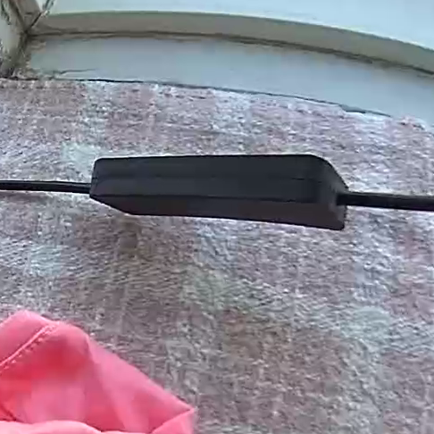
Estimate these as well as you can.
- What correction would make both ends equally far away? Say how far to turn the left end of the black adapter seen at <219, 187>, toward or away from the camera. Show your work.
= Ends: left <90, 185>; right <346, 198>
Axis, right to left (right, down, forward): (-0.89, -0.05, 0.45)
Result: turn it 28° toward the camera
